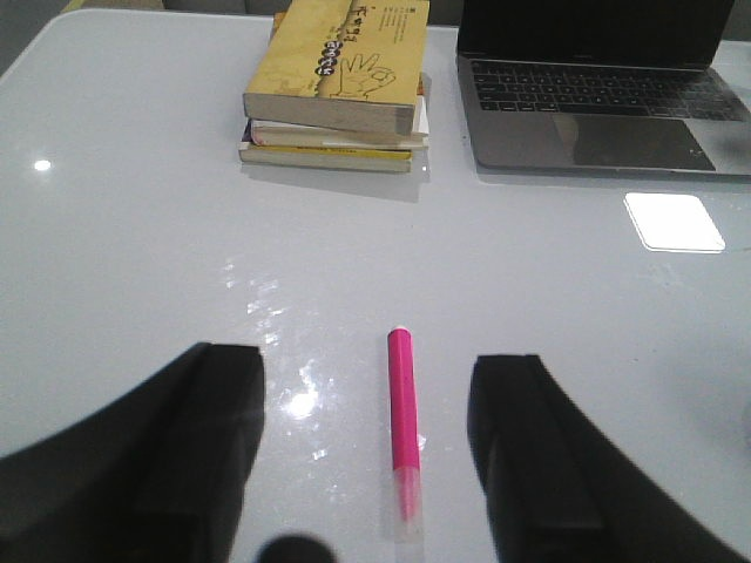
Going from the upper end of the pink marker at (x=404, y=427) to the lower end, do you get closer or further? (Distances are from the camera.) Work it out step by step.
Ends: lower (x=411, y=540); upper (x=398, y=326)
Axis, upper to lower (right, down, forward): x=0.02, y=0.79, z=-0.61
Result: closer
